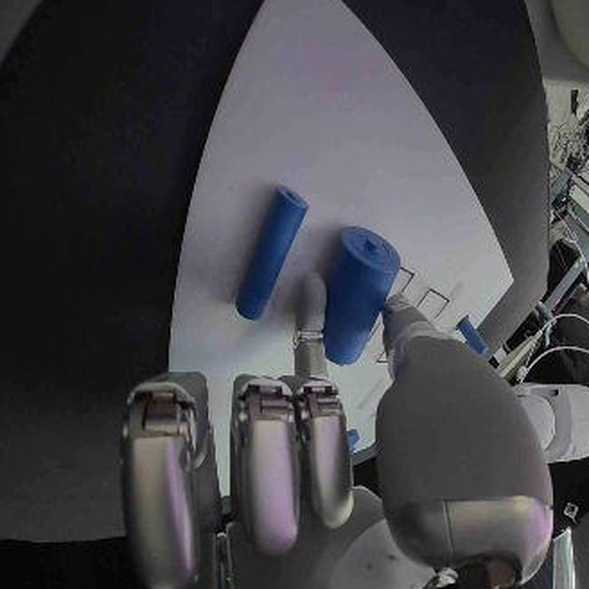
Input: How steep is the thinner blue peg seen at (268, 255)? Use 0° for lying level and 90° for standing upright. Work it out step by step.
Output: Ends: upper (294, 192); lower (245, 318)
Axis, lower to upper (right, down, forward): (0.44, -0.77, -0.47)
Up: (0.35, 0.59, -0.72)
Result: 2 degrees
